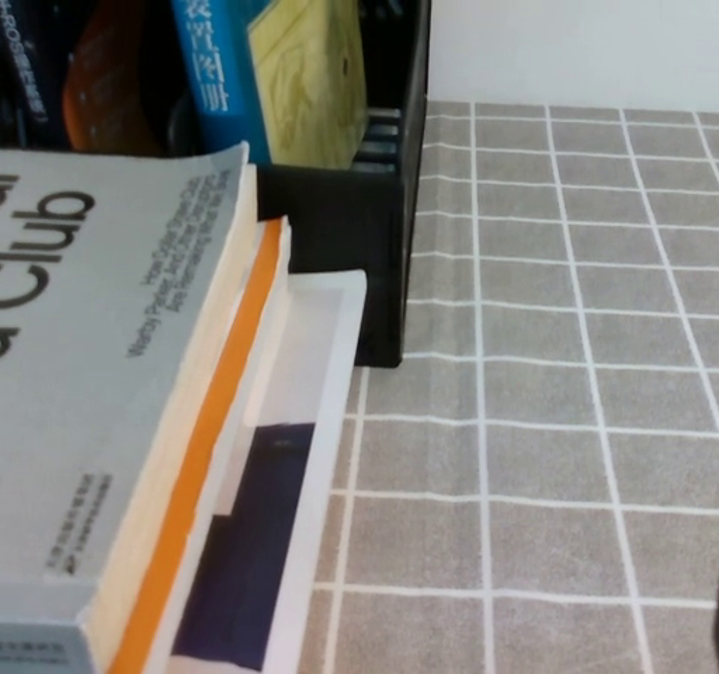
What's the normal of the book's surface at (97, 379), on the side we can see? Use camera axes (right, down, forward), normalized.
x=-0.04, y=-0.76, z=-0.65
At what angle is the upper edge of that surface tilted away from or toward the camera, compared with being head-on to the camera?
Away by 48 degrees
